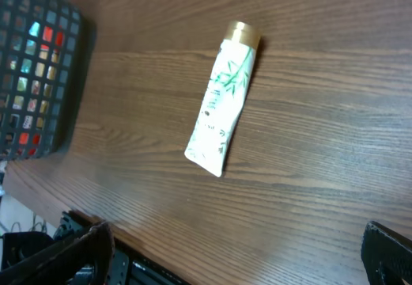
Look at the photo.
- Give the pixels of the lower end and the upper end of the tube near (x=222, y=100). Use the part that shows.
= (x=198, y=170) and (x=248, y=25)
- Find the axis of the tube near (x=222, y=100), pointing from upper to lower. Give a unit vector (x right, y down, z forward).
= [-0.30, 0.91, 0.28]
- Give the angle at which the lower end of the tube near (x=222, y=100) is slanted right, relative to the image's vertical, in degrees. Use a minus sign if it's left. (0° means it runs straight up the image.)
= -19
